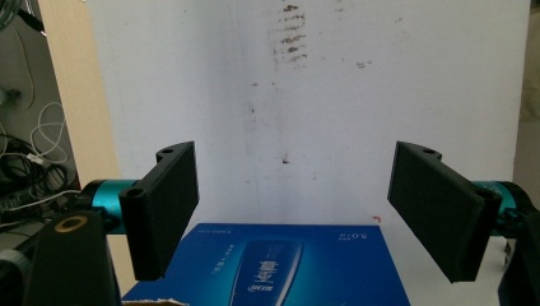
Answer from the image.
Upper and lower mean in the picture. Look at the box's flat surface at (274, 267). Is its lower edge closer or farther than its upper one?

Closer.

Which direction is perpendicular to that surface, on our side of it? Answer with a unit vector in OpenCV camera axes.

(-0.07, -0.98, -0.20)

